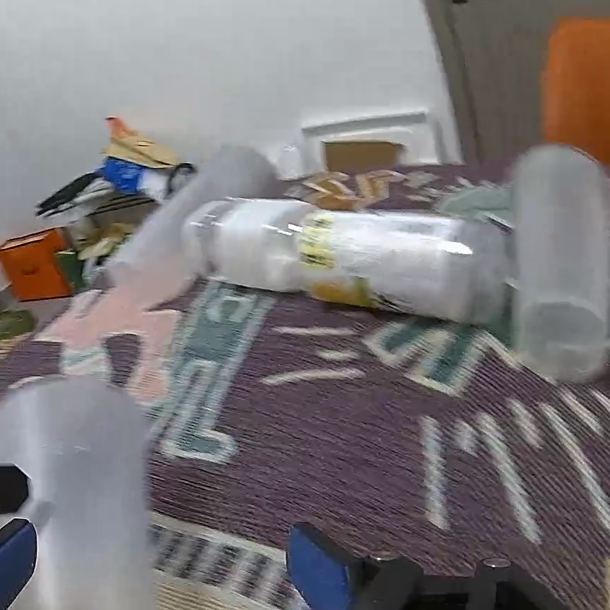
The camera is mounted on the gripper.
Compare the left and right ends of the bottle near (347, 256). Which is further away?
the left end
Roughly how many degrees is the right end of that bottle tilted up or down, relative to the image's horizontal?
9 degrees down
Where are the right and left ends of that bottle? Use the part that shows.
(508, 287) and (184, 237)
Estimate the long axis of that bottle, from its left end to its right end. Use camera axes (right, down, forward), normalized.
[0.81, 0.16, -0.56]
